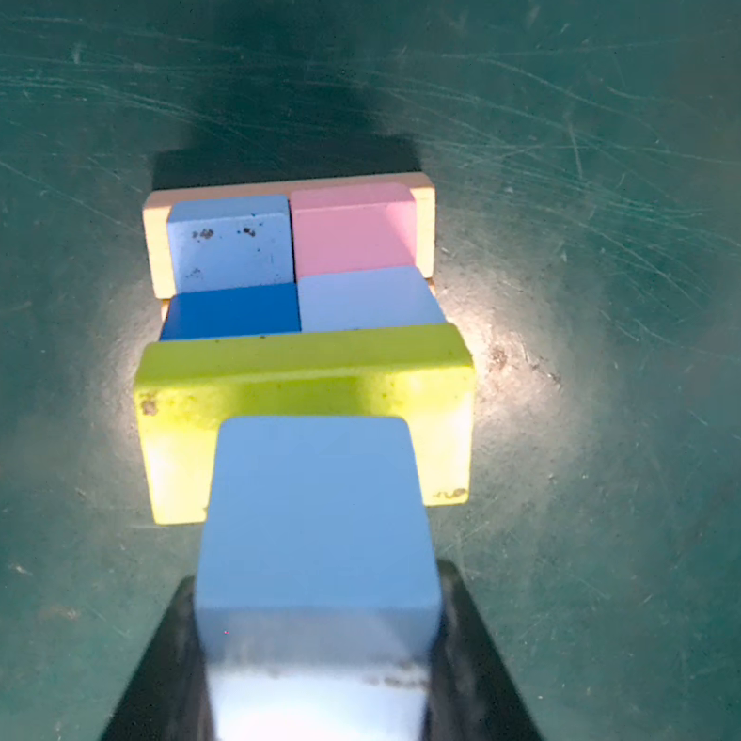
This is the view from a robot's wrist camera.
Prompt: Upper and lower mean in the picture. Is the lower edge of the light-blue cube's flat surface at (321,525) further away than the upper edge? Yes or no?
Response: No

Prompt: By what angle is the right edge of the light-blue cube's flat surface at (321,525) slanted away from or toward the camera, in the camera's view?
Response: 0°

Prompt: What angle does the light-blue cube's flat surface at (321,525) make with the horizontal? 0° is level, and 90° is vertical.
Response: 79°

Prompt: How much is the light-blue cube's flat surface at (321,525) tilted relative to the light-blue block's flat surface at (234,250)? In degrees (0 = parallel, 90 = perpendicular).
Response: 75°

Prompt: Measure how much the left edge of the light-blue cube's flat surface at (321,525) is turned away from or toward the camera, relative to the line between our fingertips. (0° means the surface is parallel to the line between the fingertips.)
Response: Away by 1°

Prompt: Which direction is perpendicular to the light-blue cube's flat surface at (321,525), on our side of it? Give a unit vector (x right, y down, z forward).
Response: (0.04, -0.72, -0.70)

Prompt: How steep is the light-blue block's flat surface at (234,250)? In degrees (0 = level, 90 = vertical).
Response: 4°

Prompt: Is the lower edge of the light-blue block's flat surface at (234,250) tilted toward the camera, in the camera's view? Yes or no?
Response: No

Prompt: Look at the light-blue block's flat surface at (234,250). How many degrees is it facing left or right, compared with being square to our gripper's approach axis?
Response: Right by 1°

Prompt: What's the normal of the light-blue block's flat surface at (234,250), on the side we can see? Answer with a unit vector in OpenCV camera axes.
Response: (0.12, 0.48, -0.87)

